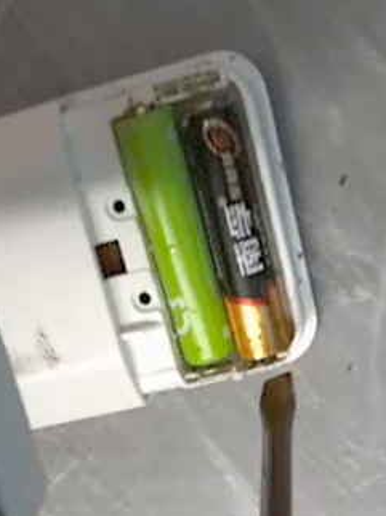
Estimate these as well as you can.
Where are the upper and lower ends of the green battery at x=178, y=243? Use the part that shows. x=141, y=109 and x=213, y=370
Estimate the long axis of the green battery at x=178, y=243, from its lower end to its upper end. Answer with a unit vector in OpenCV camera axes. (-0.28, -0.95, -0.11)
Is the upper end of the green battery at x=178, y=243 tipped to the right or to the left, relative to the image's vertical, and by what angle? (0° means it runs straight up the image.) To the left by 15°.
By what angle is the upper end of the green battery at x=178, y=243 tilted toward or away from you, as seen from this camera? Toward me by 6°.
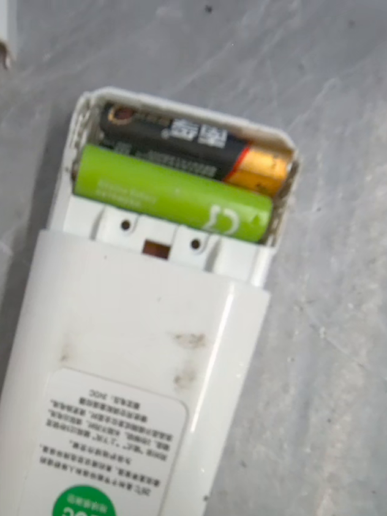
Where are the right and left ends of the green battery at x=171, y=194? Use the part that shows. x=269, y=223 and x=78, y=167
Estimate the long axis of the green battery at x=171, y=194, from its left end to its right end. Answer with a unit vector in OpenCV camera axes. (0.94, 0.30, 0.17)
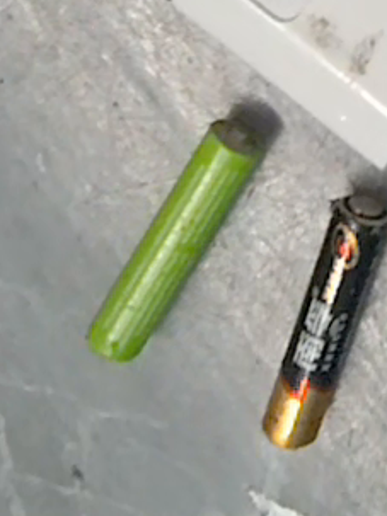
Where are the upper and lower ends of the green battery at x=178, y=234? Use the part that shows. x=247, y=123 and x=102, y=356
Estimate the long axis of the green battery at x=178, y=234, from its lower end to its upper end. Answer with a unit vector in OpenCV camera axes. (0.44, -0.74, -0.51)
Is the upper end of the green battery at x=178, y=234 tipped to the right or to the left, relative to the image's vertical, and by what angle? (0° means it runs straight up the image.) To the right by 32°.
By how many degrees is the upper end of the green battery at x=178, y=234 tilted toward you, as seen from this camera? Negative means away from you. 30
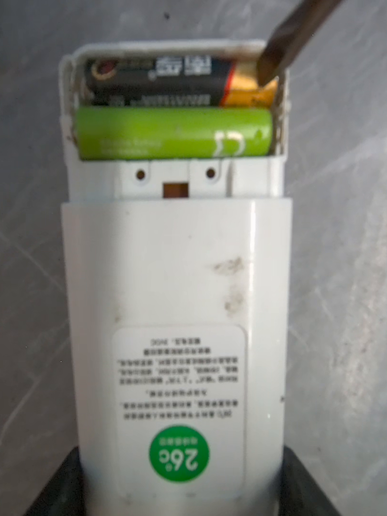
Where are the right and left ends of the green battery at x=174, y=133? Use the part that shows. x=273, y=133 and x=75, y=133
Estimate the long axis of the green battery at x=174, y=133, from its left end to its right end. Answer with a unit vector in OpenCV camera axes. (1.00, -0.01, 0.06)
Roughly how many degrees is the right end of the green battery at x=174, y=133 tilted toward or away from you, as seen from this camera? 0°.
